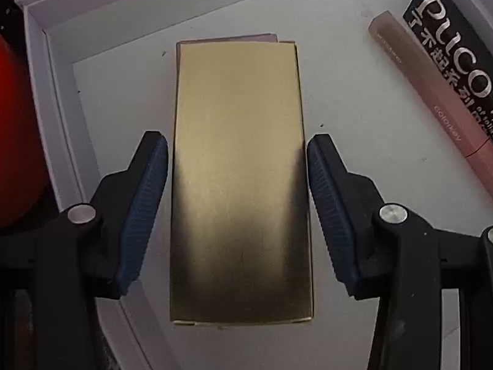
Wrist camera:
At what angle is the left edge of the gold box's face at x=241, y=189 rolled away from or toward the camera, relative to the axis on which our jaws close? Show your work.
Normal (right, down, forward): [0.02, -0.10, -0.99]
Line between the fingertips: [1.00, -0.01, 0.05]
Result: away by 2°
